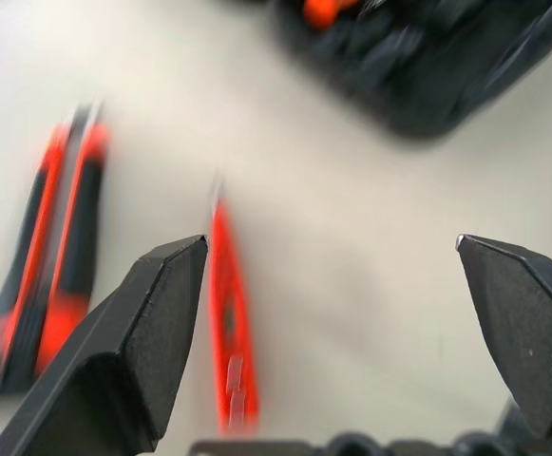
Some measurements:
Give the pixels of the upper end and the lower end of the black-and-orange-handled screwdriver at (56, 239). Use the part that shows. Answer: (86, 101) and (25, 390)
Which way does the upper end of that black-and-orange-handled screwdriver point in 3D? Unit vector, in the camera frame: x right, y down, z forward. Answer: (0.01, -0.94, 0.33)
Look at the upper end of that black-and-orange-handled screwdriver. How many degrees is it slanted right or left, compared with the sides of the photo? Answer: 12 deg right.
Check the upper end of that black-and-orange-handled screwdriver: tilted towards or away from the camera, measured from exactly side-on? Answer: Away.
